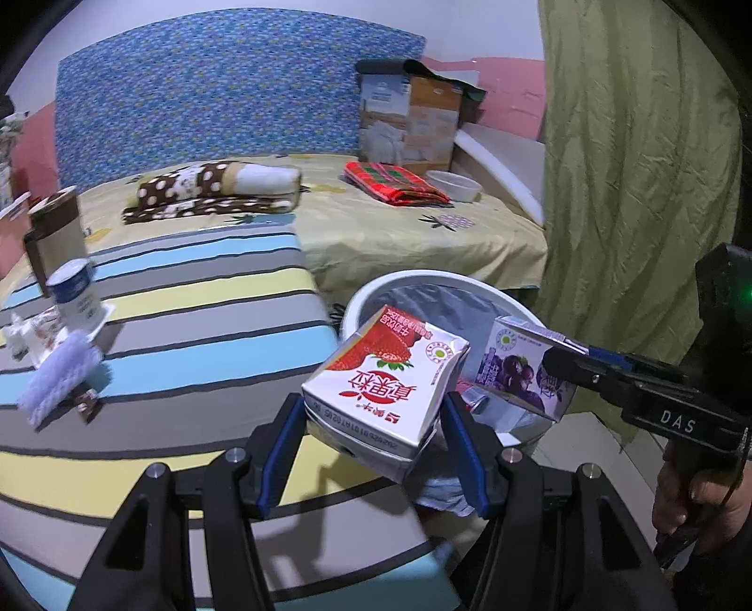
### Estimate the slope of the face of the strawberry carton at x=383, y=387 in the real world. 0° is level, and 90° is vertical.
3°.

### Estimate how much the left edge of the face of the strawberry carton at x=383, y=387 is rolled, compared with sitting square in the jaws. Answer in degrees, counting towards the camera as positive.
8

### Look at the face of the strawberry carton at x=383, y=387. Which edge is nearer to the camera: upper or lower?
The lower edge.

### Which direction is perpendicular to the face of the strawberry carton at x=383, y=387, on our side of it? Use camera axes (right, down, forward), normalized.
x=0.15, y=-0.82, z=-0.54

